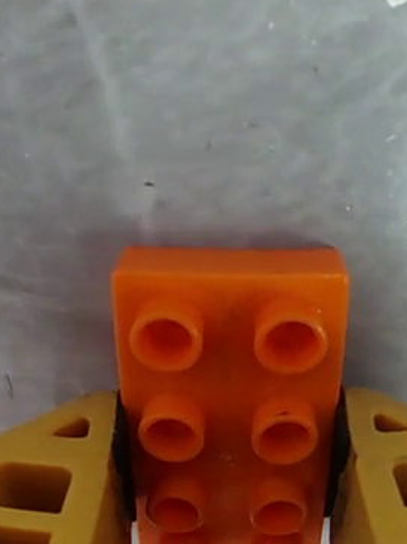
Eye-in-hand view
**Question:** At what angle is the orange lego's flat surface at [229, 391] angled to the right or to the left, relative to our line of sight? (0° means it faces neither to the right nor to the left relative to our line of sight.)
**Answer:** 1° left

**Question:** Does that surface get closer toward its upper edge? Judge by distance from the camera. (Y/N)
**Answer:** Y

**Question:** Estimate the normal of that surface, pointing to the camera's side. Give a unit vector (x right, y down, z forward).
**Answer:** [-0.06, 0.31, -0.95]

